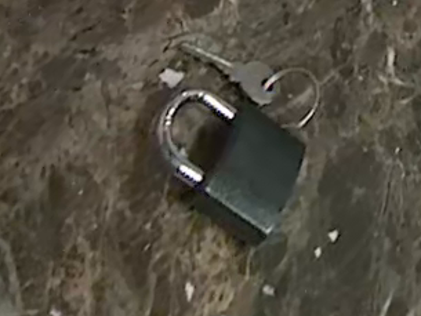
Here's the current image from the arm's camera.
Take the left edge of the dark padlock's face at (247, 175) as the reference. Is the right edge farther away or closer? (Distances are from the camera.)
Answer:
farther away
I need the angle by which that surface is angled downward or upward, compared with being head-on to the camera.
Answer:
up by 21 degrees
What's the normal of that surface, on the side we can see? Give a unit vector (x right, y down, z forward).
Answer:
[0.52, -0.31, -0.79]
